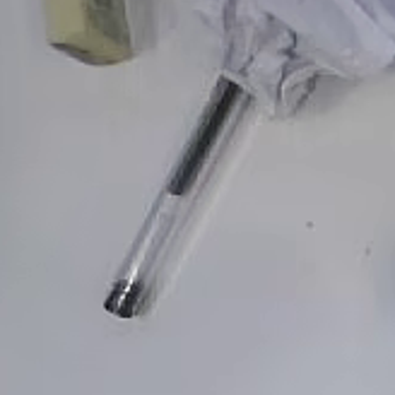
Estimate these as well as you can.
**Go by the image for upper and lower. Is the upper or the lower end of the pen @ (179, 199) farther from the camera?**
lower

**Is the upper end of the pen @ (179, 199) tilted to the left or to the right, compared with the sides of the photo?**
right

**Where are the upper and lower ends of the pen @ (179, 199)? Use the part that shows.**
(237, 83) and (120, 317)

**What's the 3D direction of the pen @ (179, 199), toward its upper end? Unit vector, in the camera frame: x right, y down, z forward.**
x=0.43, y=-0.89, z=-0.13

